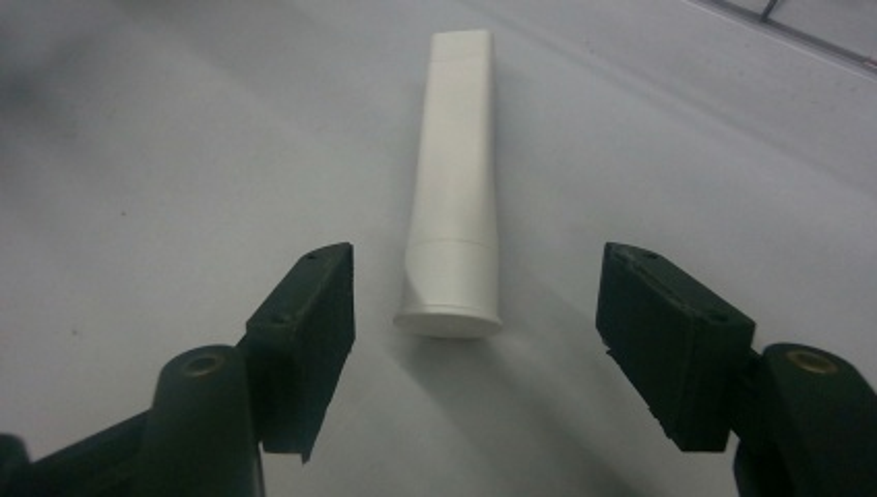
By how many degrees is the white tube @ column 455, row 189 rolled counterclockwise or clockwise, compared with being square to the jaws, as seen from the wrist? clockwise by 2°
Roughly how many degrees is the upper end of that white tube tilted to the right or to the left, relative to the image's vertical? to the right by 1°
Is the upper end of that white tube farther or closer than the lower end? farther
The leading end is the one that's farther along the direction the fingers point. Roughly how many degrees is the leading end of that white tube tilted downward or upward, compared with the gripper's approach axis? upward by 51°
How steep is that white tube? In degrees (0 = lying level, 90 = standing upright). 1°
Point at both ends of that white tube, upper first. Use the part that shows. column 457, row 31 and column 452, row 335
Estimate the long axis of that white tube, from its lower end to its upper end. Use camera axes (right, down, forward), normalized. x=0.03, y=-0.94, z=0.35
